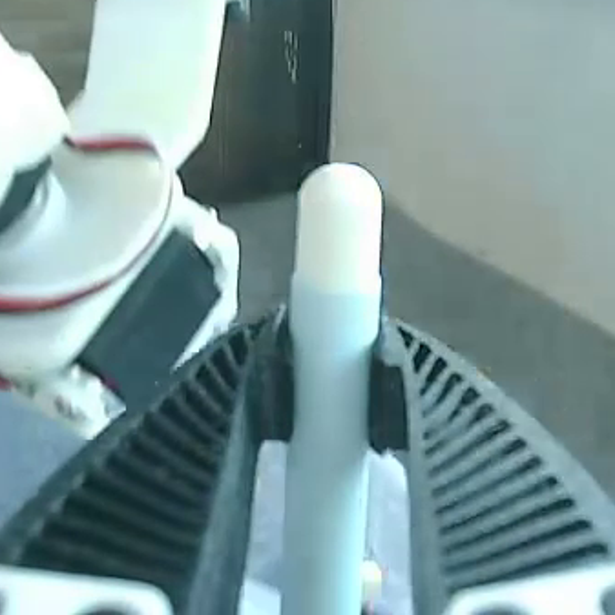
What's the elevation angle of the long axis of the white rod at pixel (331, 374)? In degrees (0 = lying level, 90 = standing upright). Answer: 78°.
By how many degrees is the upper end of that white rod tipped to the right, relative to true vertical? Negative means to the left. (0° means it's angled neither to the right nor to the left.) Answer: 0
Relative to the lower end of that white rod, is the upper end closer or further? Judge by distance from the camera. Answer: Closer.
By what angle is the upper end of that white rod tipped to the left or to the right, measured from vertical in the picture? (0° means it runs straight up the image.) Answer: 3° to the right.
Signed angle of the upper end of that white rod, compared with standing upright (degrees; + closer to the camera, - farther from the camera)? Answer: -12
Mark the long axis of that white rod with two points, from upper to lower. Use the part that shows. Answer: (343, 164) and (317, 614)
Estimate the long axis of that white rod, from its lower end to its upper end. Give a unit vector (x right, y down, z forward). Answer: x=0.04, y=-0.94, z=-0.33
